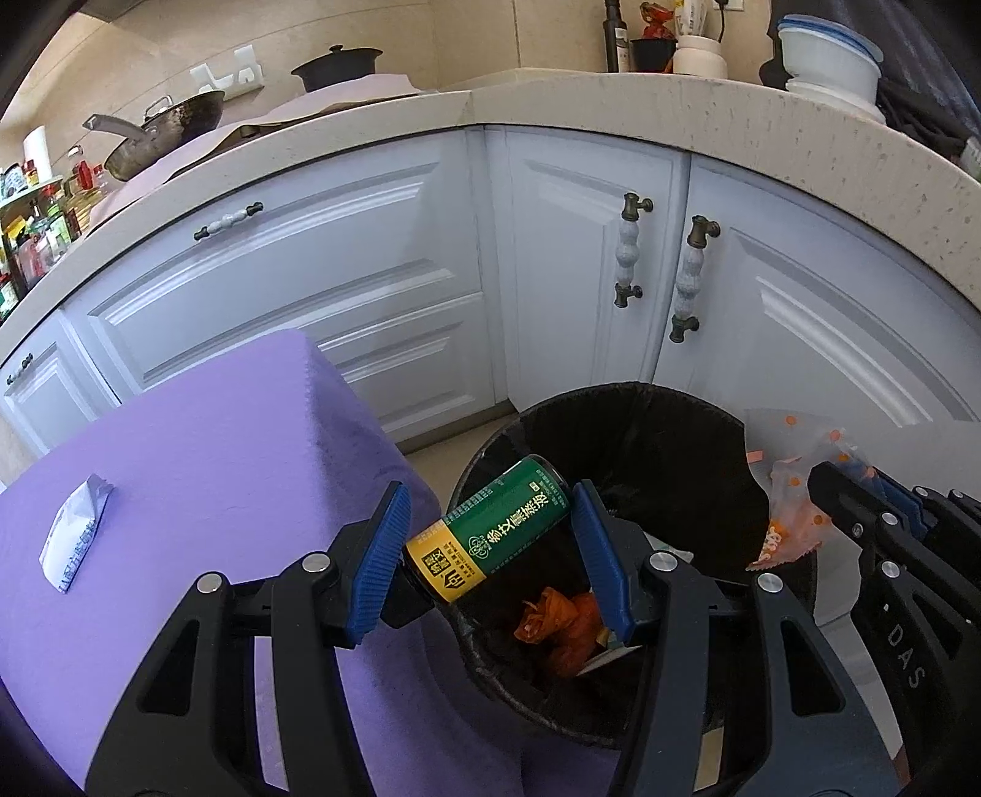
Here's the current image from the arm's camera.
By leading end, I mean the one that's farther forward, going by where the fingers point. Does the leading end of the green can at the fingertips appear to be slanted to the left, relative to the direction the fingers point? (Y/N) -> N
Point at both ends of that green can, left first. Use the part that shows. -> x=422, y=585 and x=556, y=472
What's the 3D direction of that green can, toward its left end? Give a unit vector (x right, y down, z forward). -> x=-0.75, y=0.59, z=-0.29
